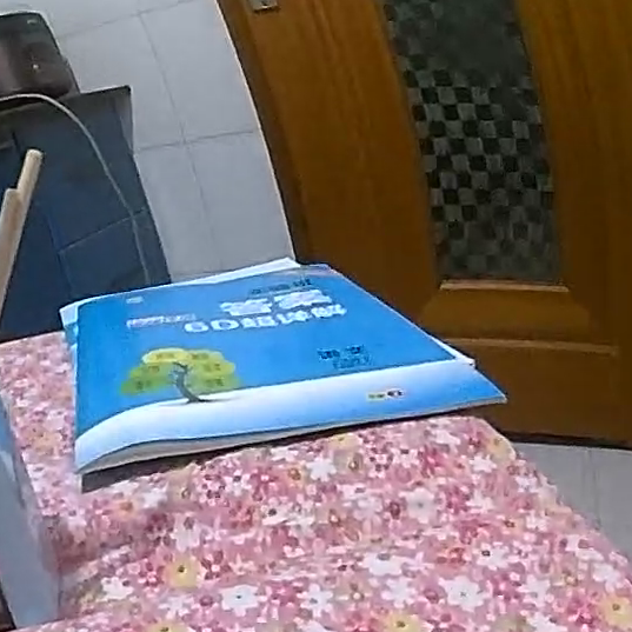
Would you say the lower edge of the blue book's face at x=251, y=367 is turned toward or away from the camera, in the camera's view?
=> Toward the camera.
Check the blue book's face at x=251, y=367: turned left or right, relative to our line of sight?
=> Left.
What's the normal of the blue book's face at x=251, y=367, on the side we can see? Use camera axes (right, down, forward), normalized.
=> (-0.07, -0.96, -0.28)
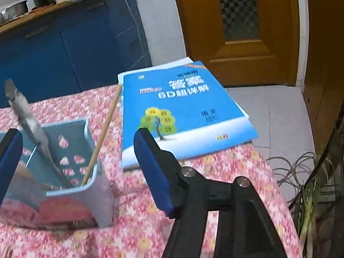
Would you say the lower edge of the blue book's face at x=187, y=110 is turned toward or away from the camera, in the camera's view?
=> Toward the camera.
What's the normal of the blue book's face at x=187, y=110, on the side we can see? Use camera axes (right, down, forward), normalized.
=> (-0.02, -0.77, -0.64)
